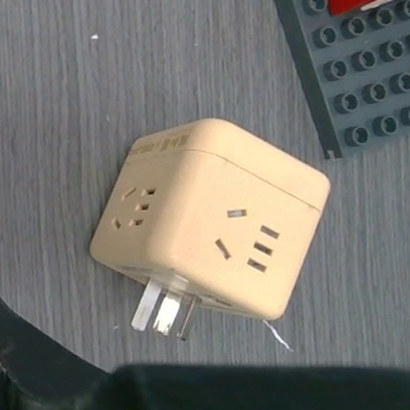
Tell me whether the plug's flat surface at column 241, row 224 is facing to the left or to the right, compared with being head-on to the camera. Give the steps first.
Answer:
Normal (right, down, forward): x=0.58, y=-0.04, z=-0.82
Result: To the right.
